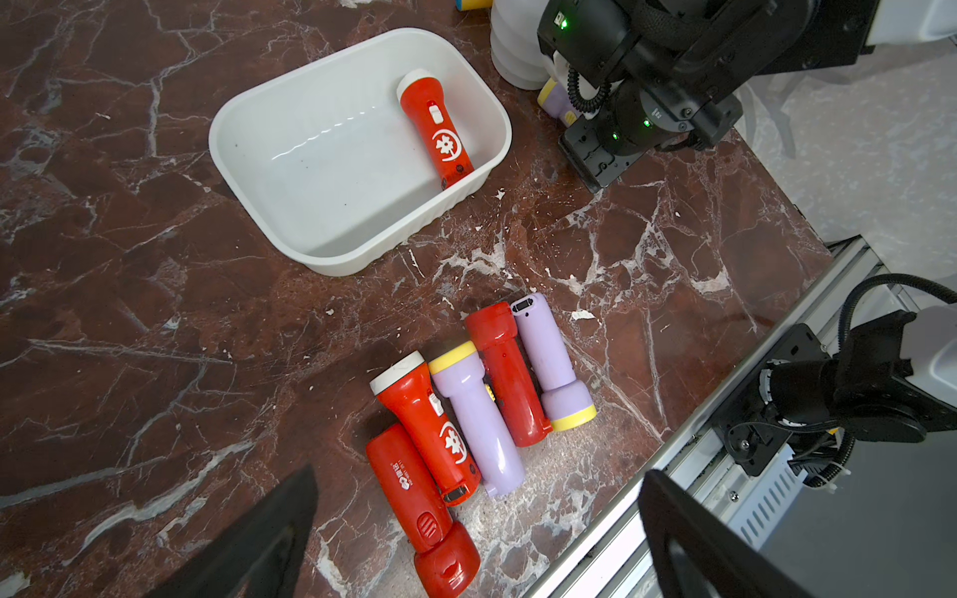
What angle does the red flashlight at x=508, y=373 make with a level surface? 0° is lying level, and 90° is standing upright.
4°
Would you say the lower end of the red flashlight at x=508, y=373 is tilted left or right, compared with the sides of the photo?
right
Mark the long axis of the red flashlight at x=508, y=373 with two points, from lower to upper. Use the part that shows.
x=534, y=444 and x=484, y=308
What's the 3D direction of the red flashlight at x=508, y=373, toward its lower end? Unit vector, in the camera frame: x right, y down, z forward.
[0.37, 0.93, -0.10]
